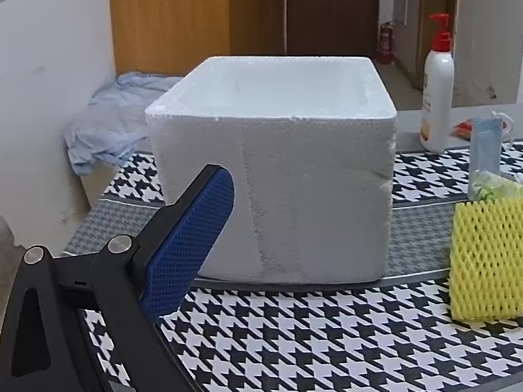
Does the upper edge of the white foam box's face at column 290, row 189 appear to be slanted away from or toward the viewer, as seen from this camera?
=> toward the viewer
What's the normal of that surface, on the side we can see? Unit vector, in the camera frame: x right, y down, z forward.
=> (-0.14, 0.58, -0.81)
